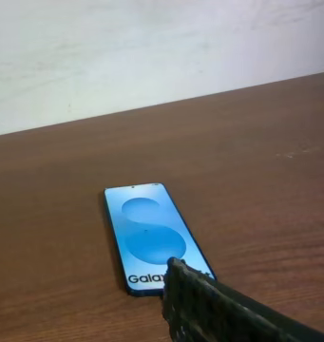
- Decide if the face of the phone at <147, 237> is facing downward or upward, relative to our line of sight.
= up
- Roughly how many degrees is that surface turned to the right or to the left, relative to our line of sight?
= right by 5 degrees
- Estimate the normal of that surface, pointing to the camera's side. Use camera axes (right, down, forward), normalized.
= [0.05, -0.84, -0.54]
